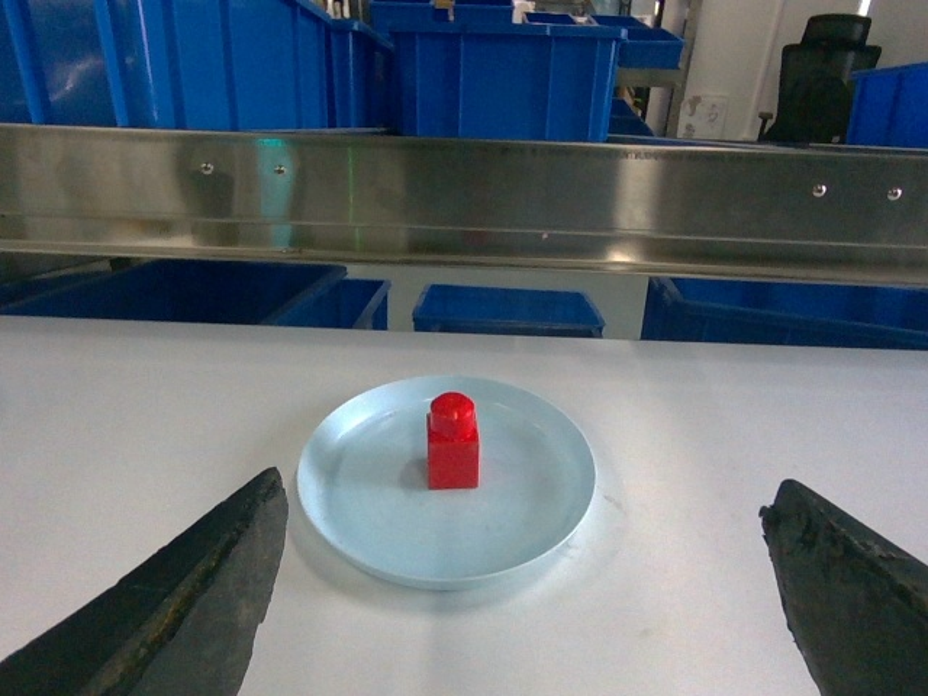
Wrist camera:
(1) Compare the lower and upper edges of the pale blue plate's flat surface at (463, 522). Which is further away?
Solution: The upper edge
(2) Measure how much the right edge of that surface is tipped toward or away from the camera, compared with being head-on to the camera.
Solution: 0 degrees
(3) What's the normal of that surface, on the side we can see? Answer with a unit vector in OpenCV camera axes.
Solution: (0.00, -0.84, -0.54)
